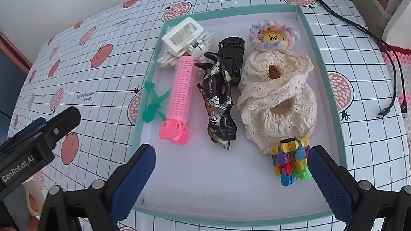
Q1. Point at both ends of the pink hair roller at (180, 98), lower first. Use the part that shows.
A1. (173, 142) and (188, 54)

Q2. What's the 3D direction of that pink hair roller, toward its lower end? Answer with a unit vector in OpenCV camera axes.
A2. [-0.12, 0.97, -0.22]

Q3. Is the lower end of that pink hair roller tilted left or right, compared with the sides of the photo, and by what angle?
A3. left by 10 degrees

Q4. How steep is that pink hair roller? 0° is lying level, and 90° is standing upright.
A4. 7 degrees

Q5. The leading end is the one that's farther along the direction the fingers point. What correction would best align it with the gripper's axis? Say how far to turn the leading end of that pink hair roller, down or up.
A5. turn it down by 54 degrees

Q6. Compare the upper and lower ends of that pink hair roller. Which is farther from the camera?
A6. upper

